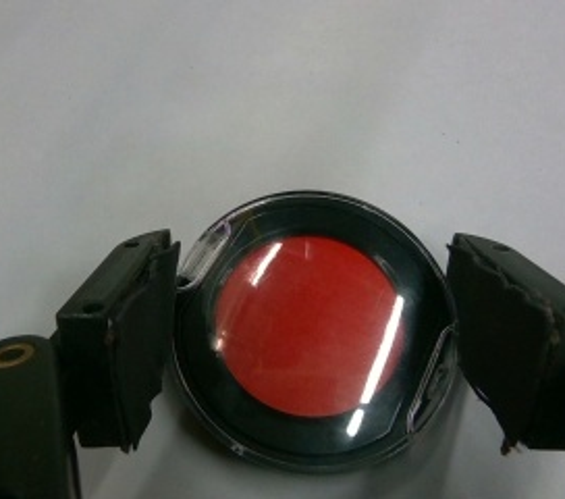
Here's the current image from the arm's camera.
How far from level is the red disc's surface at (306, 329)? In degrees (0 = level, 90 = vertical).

1°.

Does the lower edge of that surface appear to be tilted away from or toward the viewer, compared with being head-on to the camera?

Toward.

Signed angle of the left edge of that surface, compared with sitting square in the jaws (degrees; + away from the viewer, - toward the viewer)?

-2

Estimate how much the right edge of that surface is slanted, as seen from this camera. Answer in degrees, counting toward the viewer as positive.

-6

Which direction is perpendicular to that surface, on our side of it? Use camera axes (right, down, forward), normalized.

x=0.06, y=-0.44, z=-0.90

